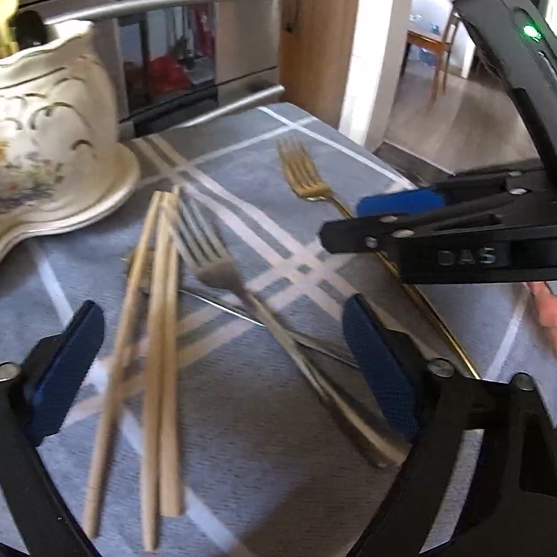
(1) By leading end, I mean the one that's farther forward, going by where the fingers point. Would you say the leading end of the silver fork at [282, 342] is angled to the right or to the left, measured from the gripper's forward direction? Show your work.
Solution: Ends: upper [171, 209]; lower [397, 467]
Axis, lower to upper (right, down, forward): [-0.64, -0.66, 0.39]
Fingers: [-0.16, -0.45, 0.88]
Result: Left.
